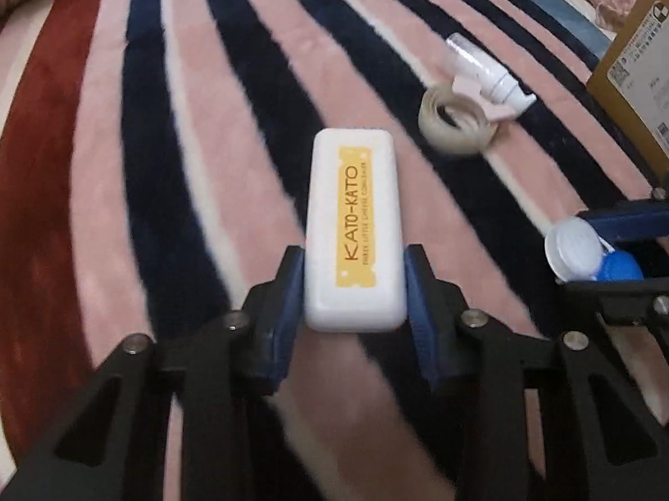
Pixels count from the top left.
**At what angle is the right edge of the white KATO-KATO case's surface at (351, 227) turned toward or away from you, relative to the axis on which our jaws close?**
0 degrees.

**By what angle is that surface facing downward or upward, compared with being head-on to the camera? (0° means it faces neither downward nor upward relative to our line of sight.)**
Up by 27 degrees.

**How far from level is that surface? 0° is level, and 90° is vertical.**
5 degrees.

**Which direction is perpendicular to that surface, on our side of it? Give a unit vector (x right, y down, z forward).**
x=-0.03, y=-0.40, z=-0.92

